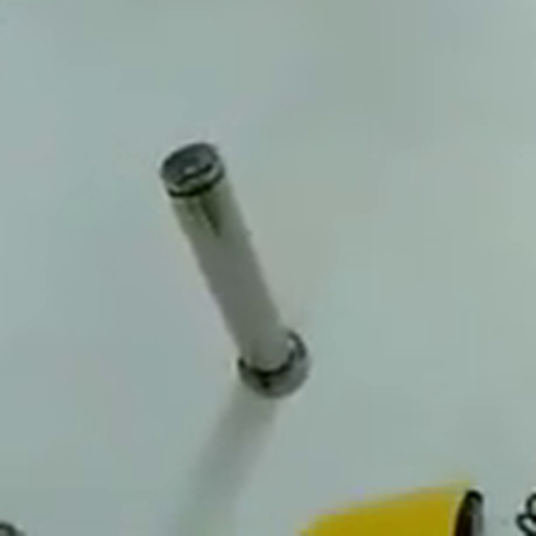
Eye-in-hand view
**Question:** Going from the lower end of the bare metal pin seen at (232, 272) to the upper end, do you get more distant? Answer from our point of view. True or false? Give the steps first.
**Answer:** Ends: upper (182, 147); lower (289, 393)
Axis, lower to upper (right, down, forward): [-0.26, -0.67, -0.69]
Result: False

